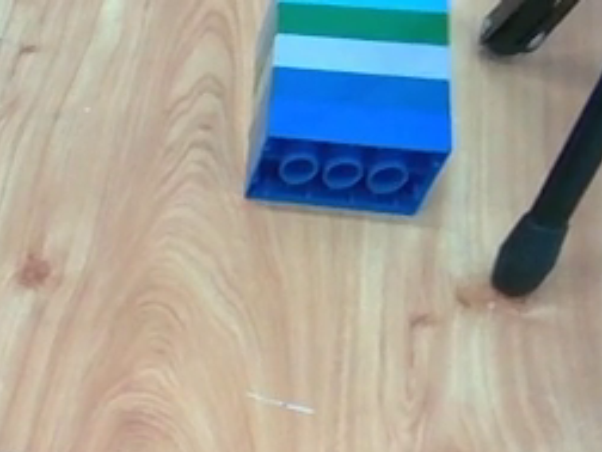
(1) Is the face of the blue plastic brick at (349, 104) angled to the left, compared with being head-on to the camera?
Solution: No.
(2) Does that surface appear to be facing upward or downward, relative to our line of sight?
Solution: Up.
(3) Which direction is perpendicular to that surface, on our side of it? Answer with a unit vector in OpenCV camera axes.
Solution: (0.25, -0.68, -0.69)
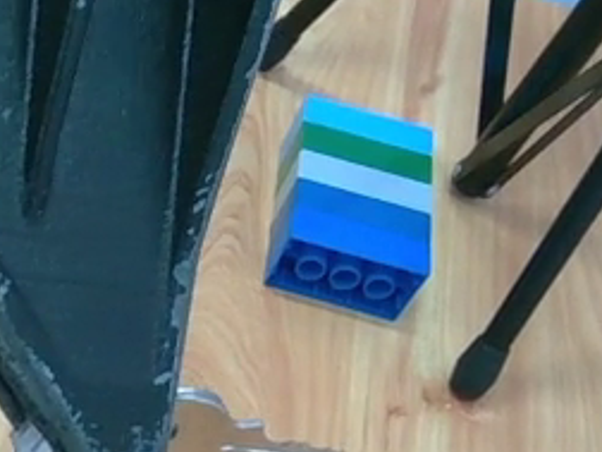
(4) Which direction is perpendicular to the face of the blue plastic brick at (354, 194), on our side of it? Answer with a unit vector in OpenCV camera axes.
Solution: (0.35, -0.67, -0.65)
